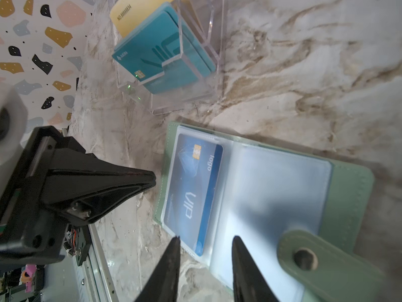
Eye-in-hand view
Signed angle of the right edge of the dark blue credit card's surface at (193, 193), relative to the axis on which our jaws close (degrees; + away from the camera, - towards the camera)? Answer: -41
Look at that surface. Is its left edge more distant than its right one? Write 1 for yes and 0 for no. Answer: 1
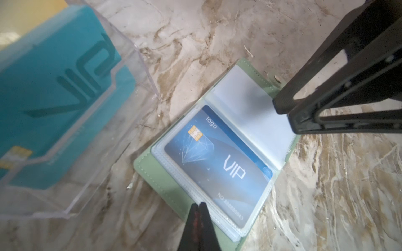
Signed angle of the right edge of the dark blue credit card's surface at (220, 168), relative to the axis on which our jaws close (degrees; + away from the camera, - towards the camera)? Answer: 14
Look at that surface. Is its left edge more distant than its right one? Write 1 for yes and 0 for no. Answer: 0
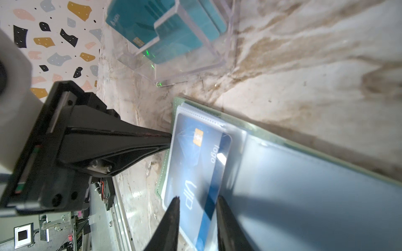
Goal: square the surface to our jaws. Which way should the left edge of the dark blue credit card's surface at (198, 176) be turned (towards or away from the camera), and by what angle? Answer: Turn it towards the camera by 46°.
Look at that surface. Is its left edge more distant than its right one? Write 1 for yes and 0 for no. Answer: 1
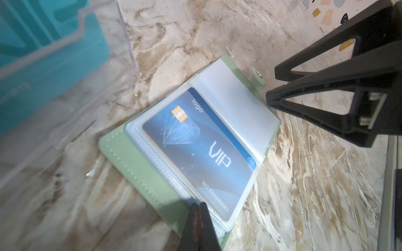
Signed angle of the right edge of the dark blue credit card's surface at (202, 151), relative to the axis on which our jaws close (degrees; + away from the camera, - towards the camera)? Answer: 25
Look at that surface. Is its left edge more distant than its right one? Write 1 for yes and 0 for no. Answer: 0
